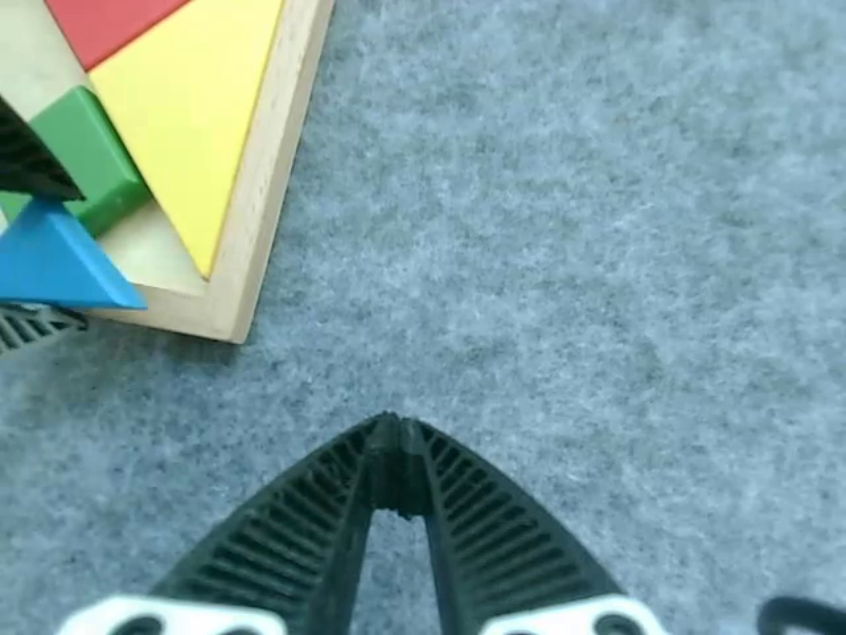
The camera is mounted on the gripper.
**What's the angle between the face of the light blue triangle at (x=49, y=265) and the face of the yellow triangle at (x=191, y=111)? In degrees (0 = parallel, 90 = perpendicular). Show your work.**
Normal (right, down, forward): (-0.13, -0.14, -0.98)
Other normal: (-0.15, -0.17, -0.97)
Result: 2°

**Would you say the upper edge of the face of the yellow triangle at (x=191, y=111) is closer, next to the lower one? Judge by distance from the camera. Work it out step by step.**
Normal (right, down, forward): (-0.15, -0.17, -0.97)
Result: no

